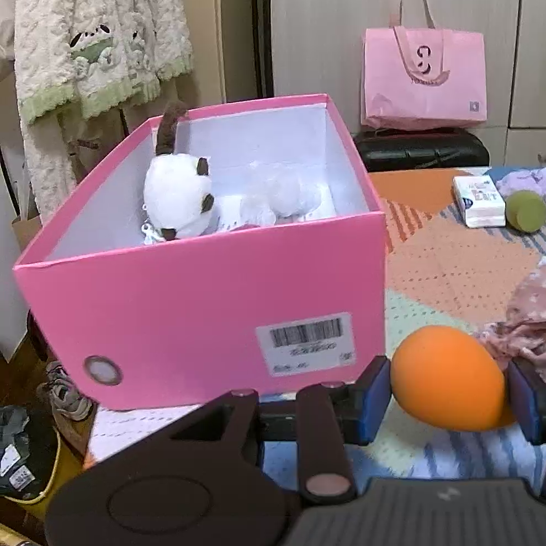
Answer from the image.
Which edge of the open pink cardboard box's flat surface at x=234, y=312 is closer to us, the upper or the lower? the upper edge
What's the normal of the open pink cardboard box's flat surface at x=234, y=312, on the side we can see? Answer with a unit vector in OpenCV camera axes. (0.00, 0.58, -0.82)
